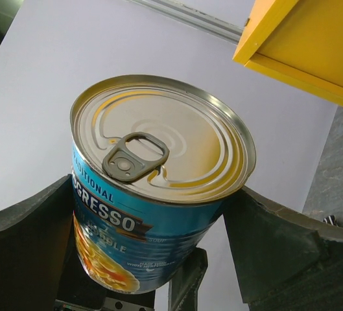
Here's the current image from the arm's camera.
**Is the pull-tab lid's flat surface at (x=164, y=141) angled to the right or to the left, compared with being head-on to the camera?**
right

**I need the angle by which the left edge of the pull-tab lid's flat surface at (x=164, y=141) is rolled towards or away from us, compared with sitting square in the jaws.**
10 deg towards

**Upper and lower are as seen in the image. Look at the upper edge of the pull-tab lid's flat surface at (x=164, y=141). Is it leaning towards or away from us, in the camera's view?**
away

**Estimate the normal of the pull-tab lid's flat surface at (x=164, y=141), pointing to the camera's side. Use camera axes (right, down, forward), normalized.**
[0.24, -0.65, -0.72]

